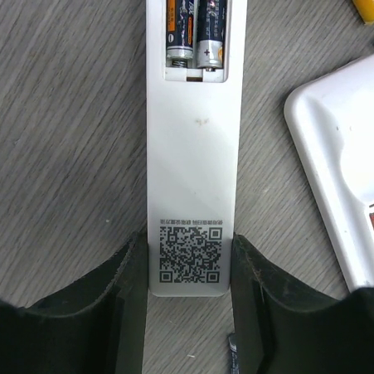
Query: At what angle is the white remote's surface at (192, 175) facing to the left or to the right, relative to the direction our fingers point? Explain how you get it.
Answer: Normal (right, down, forward): [0.02, 0.18, -0.98]
Fingers: [0.01, -0.74, 0.67]
Result: 3° to the right
